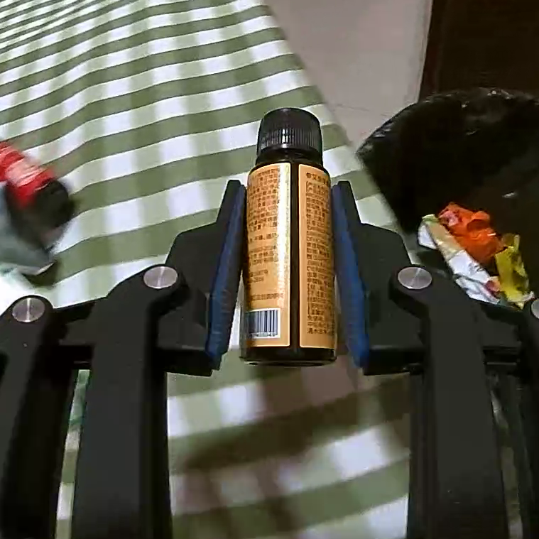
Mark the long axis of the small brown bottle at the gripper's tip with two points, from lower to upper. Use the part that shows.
291,365 and 288,108
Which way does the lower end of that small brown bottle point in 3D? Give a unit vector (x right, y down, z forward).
[-0.01, 0.97, -0.26]
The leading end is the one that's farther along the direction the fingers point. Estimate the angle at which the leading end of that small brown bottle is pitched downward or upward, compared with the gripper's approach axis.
Up by 36 degrees.
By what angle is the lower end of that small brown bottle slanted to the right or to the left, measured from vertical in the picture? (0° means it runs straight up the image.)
Right by 1 degree.
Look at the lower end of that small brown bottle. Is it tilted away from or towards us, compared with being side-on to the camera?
Towards.
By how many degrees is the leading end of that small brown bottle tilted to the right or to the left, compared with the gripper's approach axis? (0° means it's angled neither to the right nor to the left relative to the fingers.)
0 degrees.
